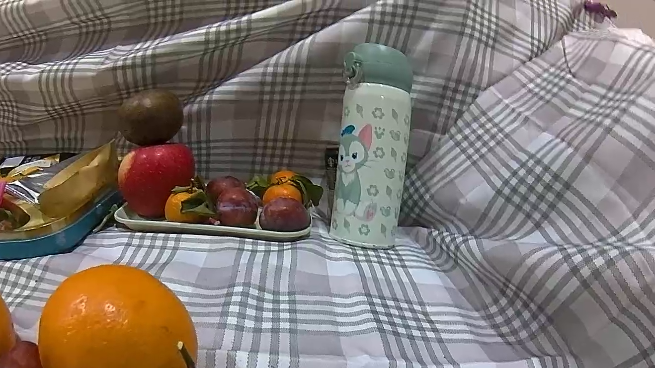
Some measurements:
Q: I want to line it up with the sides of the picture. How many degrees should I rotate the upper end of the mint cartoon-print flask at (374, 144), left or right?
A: Turn it left by 3°.
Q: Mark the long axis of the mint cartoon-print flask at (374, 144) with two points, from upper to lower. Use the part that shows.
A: (377, 44) and (365, 246)
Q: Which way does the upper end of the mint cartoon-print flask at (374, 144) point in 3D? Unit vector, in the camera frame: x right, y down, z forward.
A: x=0.08, y=-1.00, z=-0.04
